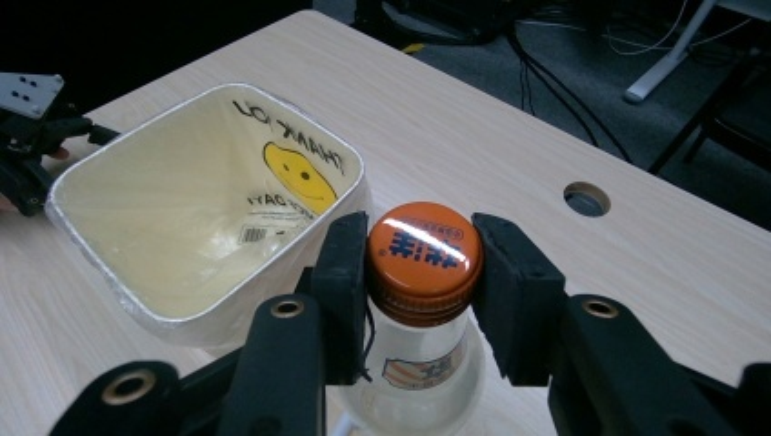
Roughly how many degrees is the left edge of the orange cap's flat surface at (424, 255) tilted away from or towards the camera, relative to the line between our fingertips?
0°

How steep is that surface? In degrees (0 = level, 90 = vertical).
7°

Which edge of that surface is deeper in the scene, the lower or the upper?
upper

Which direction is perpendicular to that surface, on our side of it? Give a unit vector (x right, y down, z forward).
[0.00, -0.69, -0.73]

